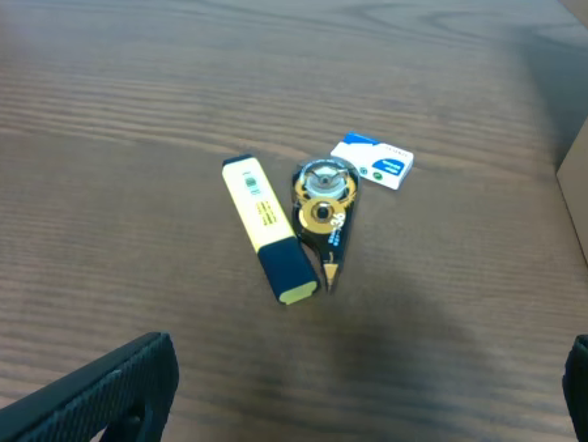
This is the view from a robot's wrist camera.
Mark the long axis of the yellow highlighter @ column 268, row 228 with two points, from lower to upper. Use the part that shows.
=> column 302, row 299 and column 235, row 156
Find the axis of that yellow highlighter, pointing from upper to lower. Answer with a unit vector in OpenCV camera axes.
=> [0.37, 0.72, -0.59]
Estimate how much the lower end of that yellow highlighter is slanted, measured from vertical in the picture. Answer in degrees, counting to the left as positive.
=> -25
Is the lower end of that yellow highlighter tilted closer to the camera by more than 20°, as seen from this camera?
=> Yes
